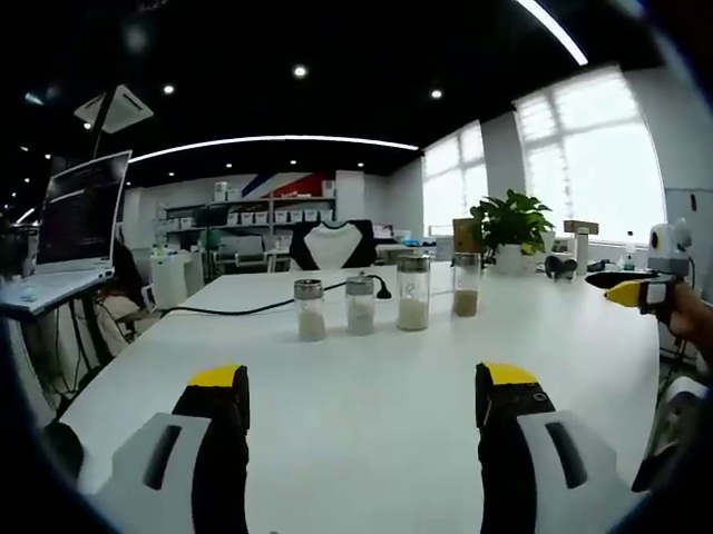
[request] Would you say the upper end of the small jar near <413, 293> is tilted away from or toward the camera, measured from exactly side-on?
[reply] Toward.
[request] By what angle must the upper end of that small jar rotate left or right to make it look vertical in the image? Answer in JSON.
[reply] {"turn": "left", "degrees": 1}
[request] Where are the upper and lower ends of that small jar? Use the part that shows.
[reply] <414, 256> and <412, 330>
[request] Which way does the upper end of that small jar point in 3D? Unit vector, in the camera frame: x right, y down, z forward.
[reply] (-0.03, -0.99, -0.14)
